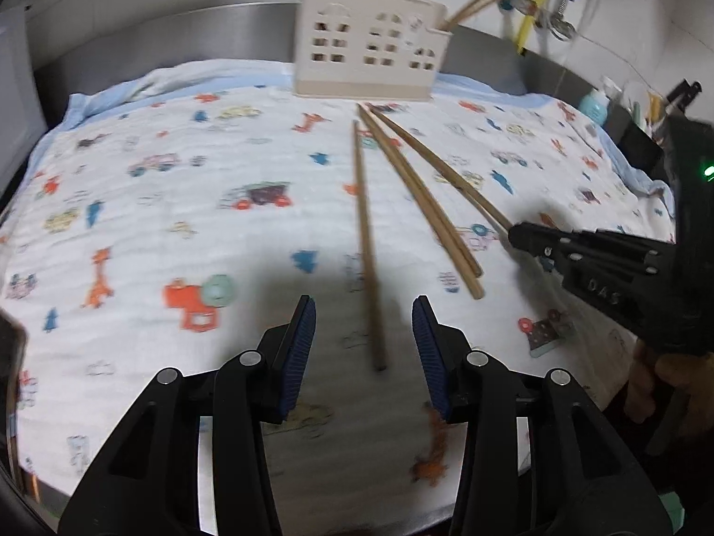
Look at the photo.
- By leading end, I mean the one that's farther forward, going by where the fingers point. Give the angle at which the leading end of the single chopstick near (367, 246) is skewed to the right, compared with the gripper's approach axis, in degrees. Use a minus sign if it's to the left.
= -5
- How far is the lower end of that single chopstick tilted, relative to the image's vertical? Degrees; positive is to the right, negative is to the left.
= 5
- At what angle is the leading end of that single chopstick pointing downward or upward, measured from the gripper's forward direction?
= up by 34 deg
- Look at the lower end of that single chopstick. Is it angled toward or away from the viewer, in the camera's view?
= toward
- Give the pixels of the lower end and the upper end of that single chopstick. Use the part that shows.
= (379, 372) and (354, 120)
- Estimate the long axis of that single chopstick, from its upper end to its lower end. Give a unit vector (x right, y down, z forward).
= [0.06, 0.84, -0.54]
